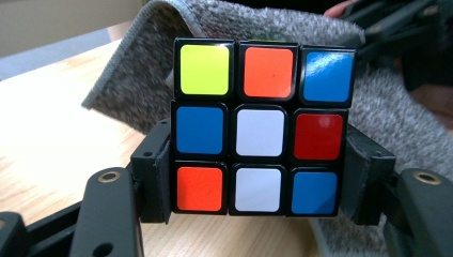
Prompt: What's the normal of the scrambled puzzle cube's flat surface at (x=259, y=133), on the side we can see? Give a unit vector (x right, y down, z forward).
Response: x=-0.02, y=0.12, z=-0.99

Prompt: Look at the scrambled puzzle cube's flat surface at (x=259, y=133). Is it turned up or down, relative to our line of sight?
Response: Down

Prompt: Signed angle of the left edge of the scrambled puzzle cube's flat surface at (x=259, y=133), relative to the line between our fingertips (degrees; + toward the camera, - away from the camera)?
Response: -1

